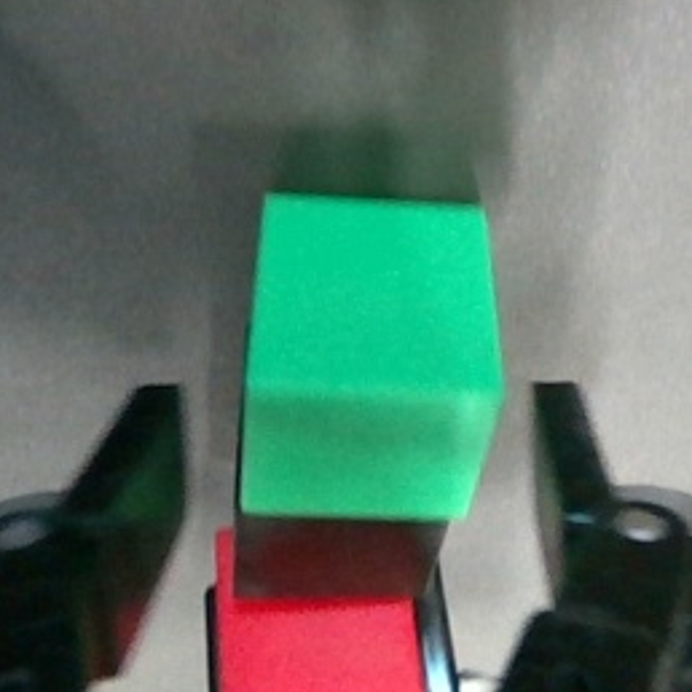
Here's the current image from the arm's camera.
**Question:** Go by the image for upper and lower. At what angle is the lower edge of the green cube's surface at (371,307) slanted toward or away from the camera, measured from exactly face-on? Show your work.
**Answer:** Normal (right, down, forward): x=0.07, y=-0.63, z=-0.78
Result: toward the camera by 41 deg

